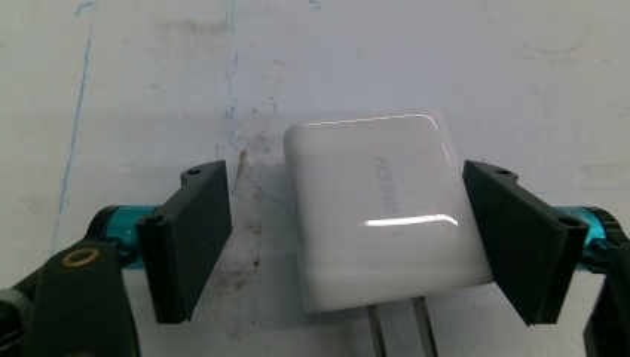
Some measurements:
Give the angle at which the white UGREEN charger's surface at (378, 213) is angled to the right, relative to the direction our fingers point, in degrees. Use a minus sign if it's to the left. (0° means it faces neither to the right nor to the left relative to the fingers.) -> 3
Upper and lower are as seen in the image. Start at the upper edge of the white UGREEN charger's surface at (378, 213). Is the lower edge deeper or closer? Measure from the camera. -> closer
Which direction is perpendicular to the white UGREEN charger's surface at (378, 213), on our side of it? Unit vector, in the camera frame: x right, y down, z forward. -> x=0.04, y=-0.33, z=-0.94
